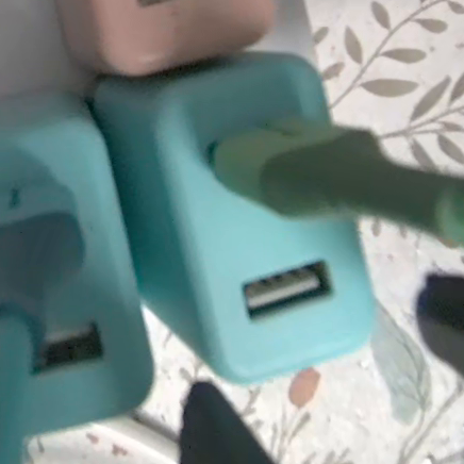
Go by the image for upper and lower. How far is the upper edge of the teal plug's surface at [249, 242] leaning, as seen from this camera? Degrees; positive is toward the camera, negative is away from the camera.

15

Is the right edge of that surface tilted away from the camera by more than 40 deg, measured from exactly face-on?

No

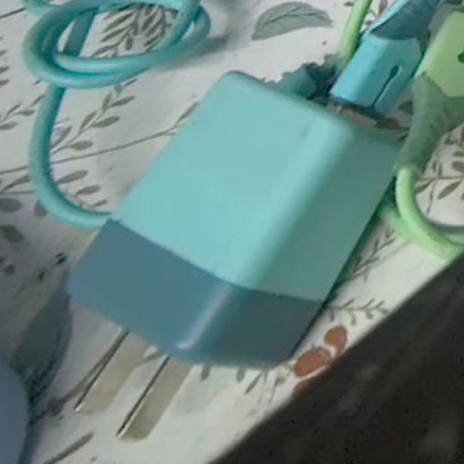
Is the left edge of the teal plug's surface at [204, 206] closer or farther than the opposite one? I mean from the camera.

Farther

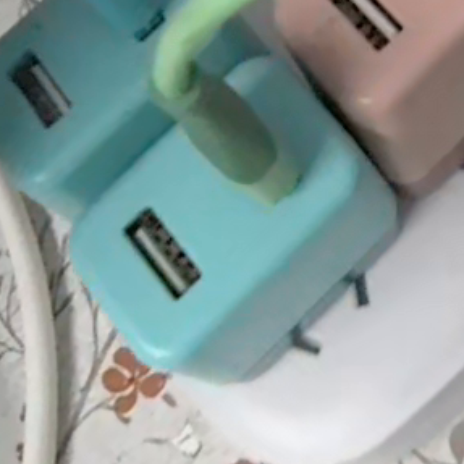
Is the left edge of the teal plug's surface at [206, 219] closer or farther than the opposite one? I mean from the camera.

Farther

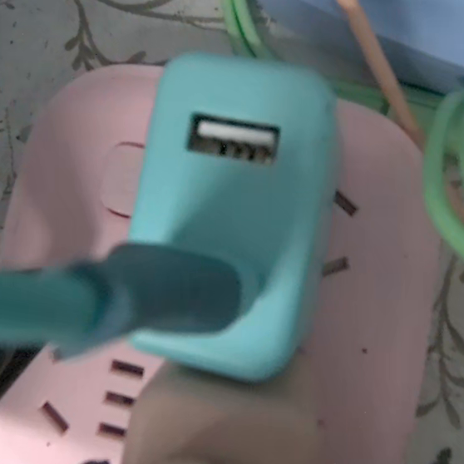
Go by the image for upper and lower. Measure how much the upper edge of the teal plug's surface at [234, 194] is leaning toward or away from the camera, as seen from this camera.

3 deg away from the camera

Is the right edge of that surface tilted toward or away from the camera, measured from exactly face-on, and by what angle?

10 deg toward the camera

